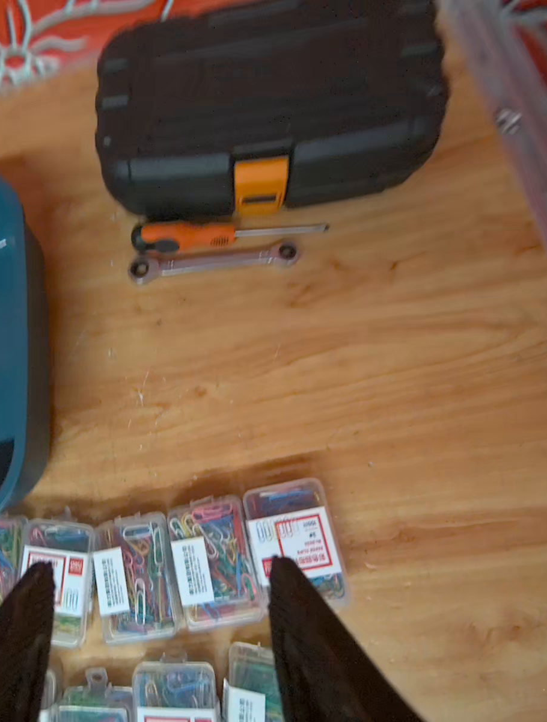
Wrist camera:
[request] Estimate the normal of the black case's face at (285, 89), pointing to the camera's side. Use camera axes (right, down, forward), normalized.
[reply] [0.05, -0.22, -0.97]
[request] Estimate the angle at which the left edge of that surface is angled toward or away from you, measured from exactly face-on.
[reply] toward me by 2 degrees
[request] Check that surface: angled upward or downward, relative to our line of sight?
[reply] upward
